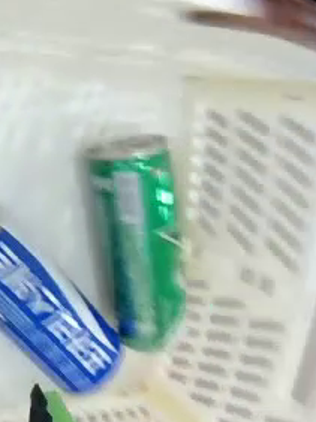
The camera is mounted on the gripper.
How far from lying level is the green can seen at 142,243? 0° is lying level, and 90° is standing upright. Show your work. Ends: upper 125,137; lower 152,349
Axis, lower to upper (right, down, forward): x=-0.12, y=-0.95, z=-0.29
Up: x=0.58, y=0.21, z=-0.79
Result: 2°.
